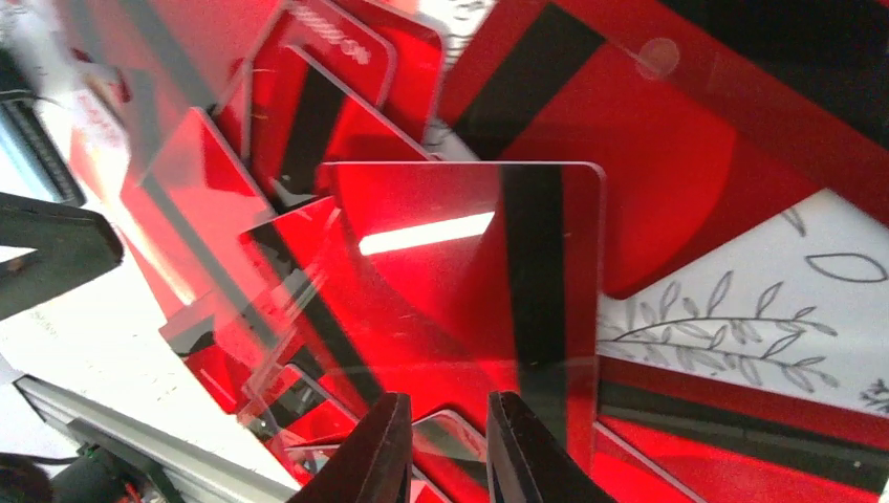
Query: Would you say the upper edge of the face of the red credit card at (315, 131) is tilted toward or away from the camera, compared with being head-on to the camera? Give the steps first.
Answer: Normal (right, down, forward): (-0.49, 0.42, -0.76)
Result: toward
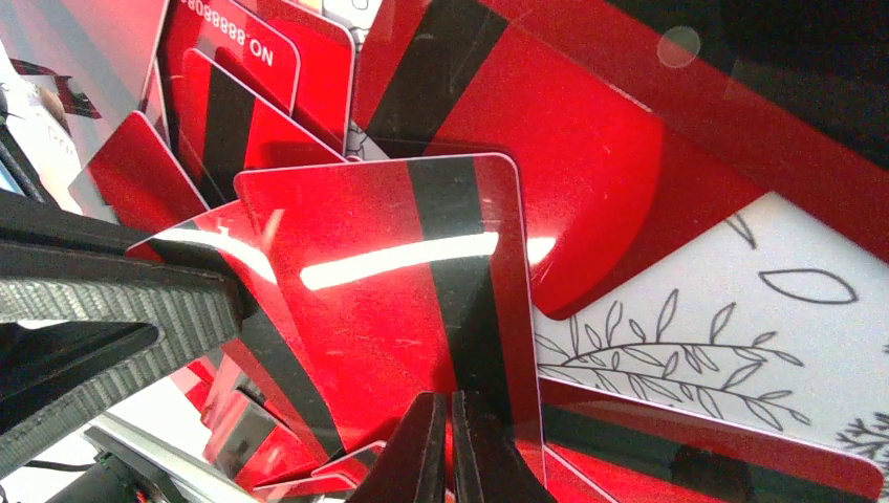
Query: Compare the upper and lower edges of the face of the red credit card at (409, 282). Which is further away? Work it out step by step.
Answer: Normal (right, down, forward): (-0.40, 0.46, -0.79)
Result: lower
